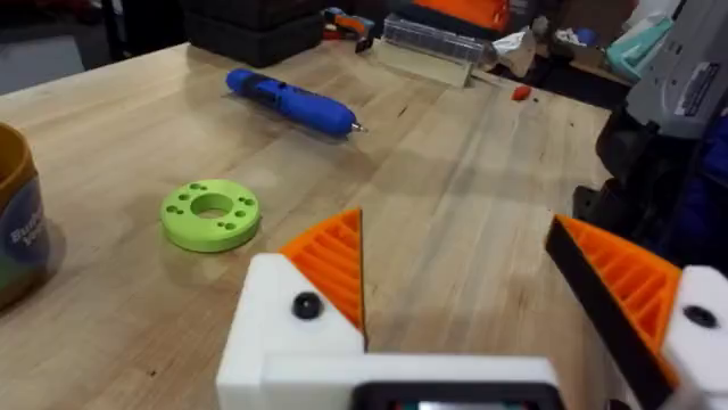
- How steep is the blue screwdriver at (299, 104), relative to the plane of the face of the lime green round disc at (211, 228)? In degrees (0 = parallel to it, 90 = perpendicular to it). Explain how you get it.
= Ends: left (227, 75); right (366, 132)
Axis, right to left (right, down, forward): [-0.86, -0.41, 0.29]
Other normal: [0.16, -0.77, -0.61]
Result: 0°
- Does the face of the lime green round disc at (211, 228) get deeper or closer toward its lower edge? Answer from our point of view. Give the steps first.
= Normal (right, down, forward): [0.16, -0.77, -0.61]
Result: Closer
